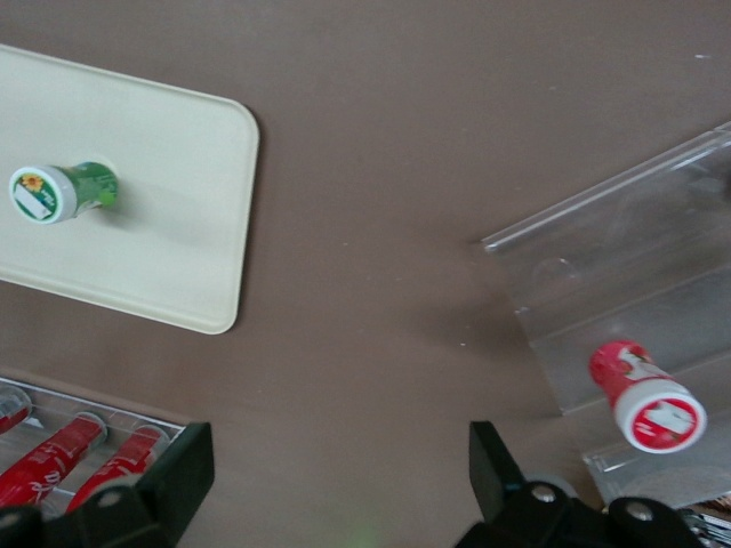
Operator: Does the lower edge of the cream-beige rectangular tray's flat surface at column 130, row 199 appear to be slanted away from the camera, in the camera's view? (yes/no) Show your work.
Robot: Normal (right, down, forward): x=-0.13, y=0.33, z=-0.94
Result: Yes.
